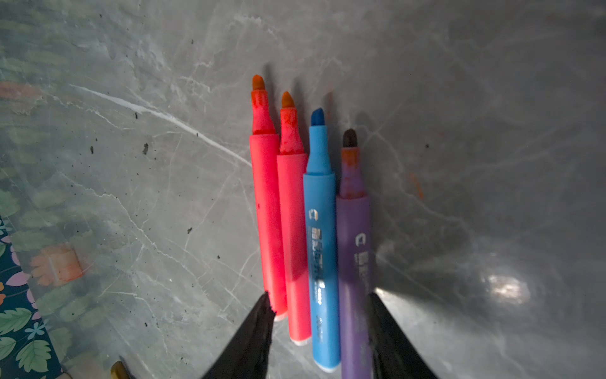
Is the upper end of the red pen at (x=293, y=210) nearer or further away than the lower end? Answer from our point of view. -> nearer
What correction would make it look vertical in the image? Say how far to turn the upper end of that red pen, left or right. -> turn it right by 3°
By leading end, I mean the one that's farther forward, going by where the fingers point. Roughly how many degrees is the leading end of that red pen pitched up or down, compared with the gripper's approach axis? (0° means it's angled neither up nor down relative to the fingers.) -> up by 73°
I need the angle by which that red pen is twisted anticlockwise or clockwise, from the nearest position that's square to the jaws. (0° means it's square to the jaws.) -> anticlockwise by 2°
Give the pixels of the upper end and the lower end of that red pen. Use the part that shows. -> (x=288, y=92) and (x=300, y=345)
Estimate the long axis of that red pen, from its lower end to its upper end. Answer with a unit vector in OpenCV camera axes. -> x=-0.04, y=-0.98, z=-0.19
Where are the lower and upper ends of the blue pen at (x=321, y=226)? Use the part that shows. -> (x=327, y=372) and (x=316, y=108)
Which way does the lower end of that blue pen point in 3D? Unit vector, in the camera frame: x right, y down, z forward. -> x=0.05, y=0.98, z=0.19
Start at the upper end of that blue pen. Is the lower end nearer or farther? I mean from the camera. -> farther
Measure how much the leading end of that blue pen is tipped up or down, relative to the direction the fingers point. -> up by 73°
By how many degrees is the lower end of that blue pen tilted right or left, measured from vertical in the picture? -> right by 2°
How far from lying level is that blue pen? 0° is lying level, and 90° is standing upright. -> 2°
